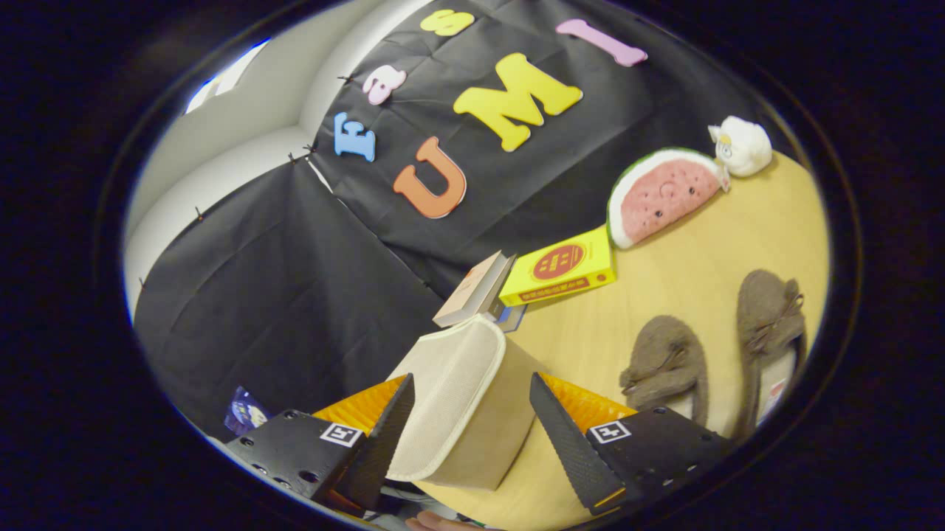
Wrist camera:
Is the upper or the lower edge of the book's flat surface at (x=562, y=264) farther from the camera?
the upper edge
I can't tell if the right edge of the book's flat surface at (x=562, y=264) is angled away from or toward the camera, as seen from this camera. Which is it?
toward the camera
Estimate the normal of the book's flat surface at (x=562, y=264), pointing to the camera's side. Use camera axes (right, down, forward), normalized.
[-0.59, -0.74, -0.31]
